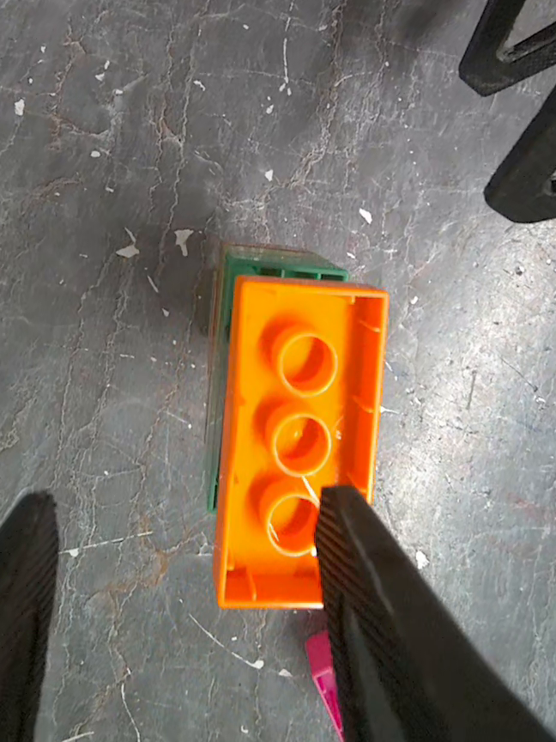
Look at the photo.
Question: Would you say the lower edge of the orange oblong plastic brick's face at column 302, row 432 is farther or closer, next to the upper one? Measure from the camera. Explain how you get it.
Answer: Normal (right, down, forward): (0.20, 0.30, -0.93)
Result: Farther

